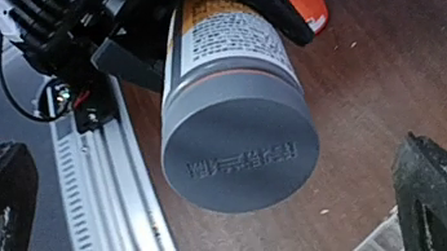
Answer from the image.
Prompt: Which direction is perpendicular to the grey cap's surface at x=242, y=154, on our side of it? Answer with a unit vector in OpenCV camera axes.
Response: (0.07, 0.56, -0.82)

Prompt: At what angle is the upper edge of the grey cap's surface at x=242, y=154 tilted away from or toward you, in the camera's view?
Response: 38° toward me.

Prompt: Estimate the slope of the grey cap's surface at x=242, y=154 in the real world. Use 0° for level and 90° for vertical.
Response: 64°.

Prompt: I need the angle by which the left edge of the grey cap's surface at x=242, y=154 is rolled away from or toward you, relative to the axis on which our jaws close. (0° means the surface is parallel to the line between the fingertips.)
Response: 2° toward me.

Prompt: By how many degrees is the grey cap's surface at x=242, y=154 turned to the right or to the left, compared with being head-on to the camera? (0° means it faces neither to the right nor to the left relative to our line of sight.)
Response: 8° to the right.

